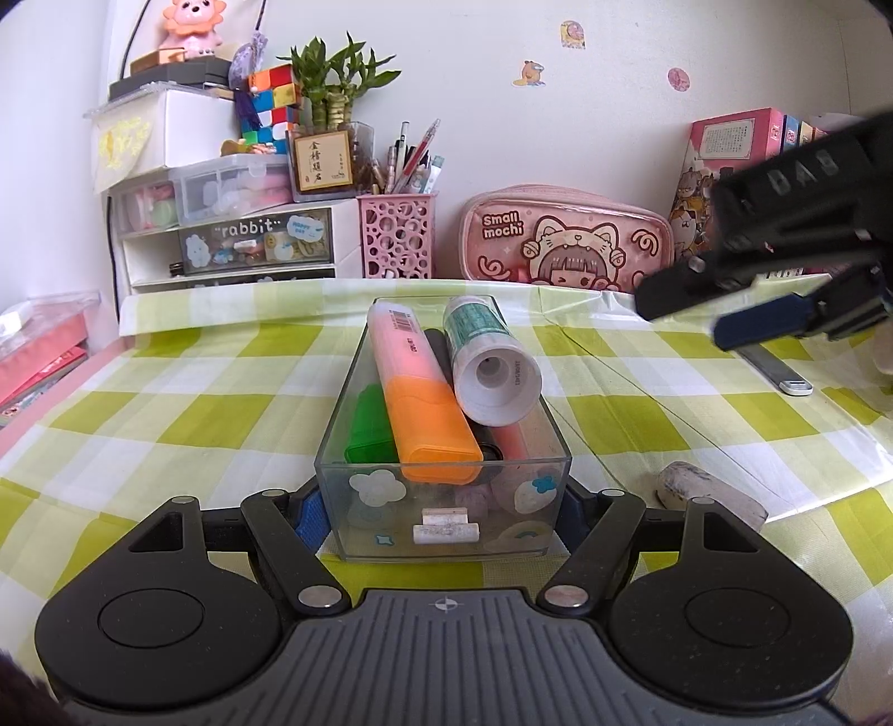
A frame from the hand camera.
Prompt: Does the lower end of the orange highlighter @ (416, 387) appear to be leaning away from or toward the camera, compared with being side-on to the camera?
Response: Toward.

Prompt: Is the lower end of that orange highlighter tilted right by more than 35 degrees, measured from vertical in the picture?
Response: No.

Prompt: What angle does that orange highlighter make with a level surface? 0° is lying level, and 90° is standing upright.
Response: 7 degrees.

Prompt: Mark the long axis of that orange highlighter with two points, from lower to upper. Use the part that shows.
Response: (452, 474) and (381, 298)

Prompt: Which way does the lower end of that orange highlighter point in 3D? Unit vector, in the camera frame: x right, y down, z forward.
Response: x=0.29, y=0.53, z=-0.80

